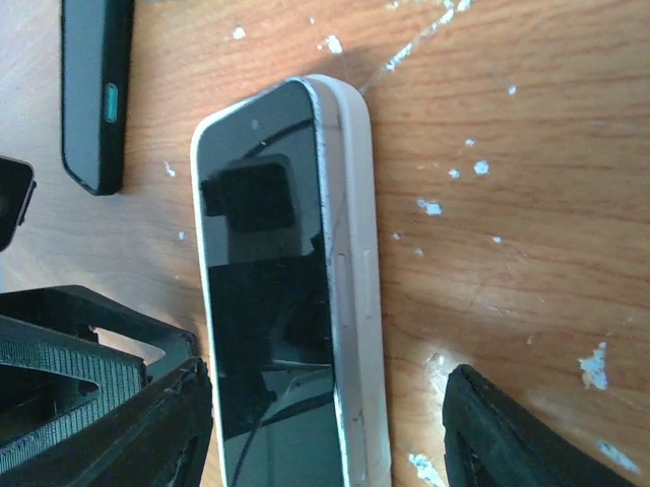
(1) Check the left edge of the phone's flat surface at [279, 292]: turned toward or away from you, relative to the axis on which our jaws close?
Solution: Away from me.
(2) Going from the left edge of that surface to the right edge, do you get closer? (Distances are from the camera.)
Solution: Yes.
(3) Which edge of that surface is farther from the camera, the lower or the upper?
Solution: The lower edge.
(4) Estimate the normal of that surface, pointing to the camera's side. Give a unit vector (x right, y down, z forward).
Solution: x=-0.69, y=0.10, z=-0.72
